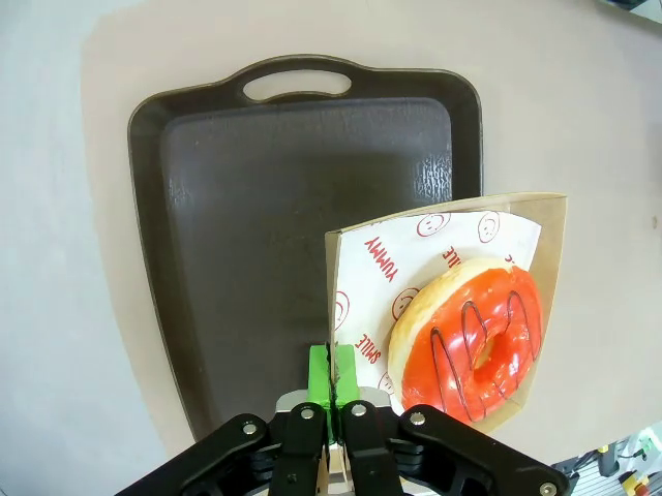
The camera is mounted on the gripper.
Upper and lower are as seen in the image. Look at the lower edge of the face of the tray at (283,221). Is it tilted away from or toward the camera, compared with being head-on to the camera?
away
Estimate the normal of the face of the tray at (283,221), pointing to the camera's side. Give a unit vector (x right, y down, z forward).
(-0.01, 0.27, -0.96)
